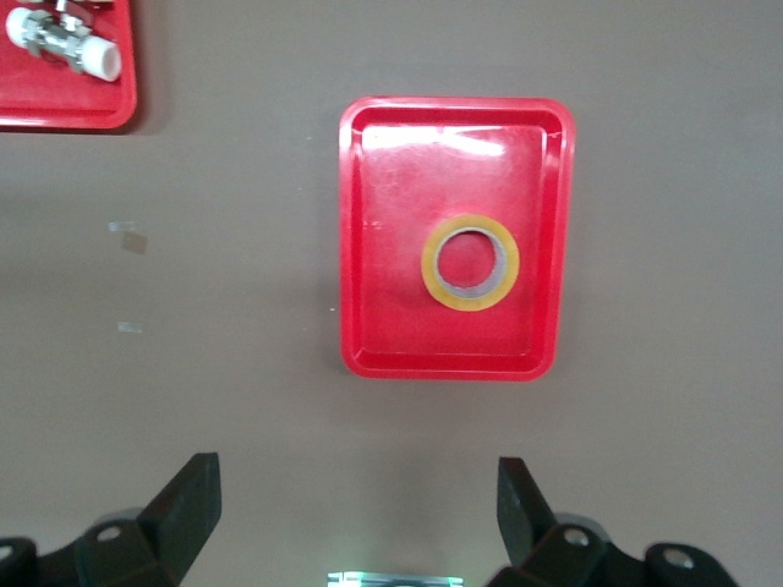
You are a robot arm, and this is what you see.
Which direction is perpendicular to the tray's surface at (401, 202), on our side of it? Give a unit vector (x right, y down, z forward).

x=-0.03, y=0.21, z=-0.98

